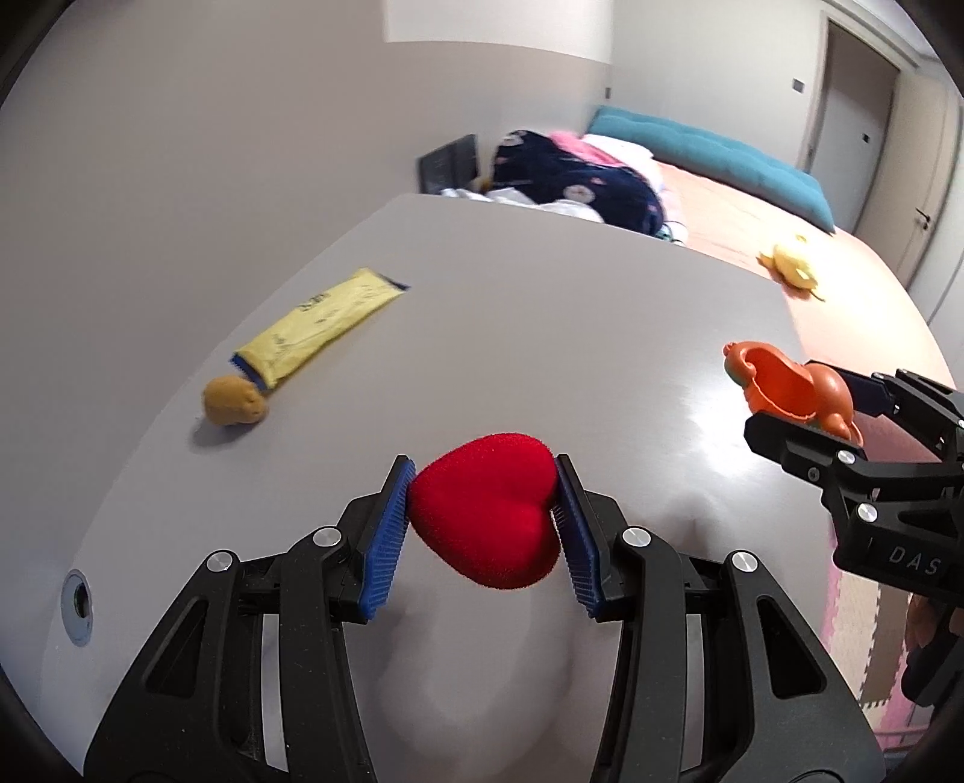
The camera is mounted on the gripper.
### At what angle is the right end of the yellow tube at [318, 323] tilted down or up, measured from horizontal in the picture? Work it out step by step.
Ends: right [398, 272]; left [243, 379]
Result: up by 35 degrees

